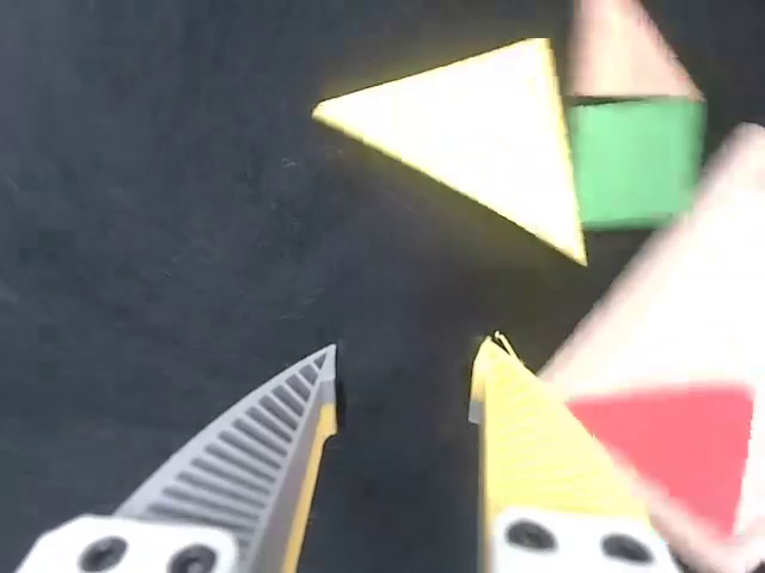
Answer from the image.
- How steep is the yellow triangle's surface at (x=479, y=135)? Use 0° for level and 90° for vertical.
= 0°.
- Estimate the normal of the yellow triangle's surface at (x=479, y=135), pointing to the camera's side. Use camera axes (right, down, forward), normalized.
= (0.04, 0.22, -0.97)
